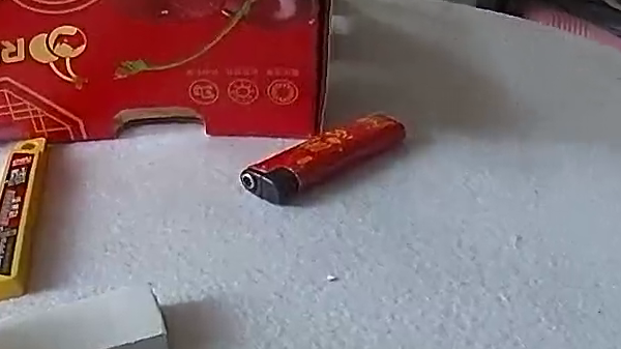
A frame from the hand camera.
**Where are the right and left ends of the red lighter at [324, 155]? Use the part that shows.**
[401, 122] and [247, 192]

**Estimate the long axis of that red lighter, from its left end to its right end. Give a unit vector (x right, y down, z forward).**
x=0.69, y=-0.36, z=0.63

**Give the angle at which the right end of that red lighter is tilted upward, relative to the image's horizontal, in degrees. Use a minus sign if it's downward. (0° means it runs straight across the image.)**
25

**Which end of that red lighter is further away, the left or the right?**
right

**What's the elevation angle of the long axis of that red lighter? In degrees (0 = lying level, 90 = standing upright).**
0°

